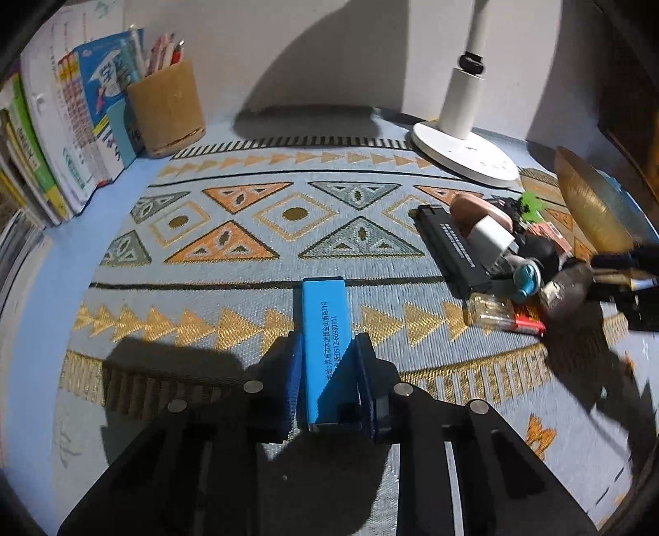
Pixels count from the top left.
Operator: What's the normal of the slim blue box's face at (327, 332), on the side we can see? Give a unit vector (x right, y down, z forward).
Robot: [0.01, -0.63, -0.77]
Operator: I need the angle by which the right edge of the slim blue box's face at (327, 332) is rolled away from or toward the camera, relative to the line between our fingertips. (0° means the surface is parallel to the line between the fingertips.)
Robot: Toward by 1 degree.
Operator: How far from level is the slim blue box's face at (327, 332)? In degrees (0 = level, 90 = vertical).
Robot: 3 degrees.
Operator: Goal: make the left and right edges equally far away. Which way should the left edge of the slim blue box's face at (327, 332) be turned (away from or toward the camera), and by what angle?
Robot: 0 degrees.
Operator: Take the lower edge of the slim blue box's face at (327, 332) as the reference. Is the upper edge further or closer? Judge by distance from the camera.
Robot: Further.
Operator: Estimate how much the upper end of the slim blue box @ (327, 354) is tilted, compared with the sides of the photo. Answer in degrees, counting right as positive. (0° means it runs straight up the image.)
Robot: -5
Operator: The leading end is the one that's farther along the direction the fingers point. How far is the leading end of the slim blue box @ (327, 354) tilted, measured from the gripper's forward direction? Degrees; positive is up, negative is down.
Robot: 38
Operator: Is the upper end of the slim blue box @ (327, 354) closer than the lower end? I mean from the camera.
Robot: No.
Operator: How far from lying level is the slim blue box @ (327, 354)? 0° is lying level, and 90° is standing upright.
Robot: 1 degree.
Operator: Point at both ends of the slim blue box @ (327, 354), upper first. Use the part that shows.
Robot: (321, 278) and (334, 429)
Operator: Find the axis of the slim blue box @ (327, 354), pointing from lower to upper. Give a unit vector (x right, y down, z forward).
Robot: [-0.08, -0.79, 0.61]
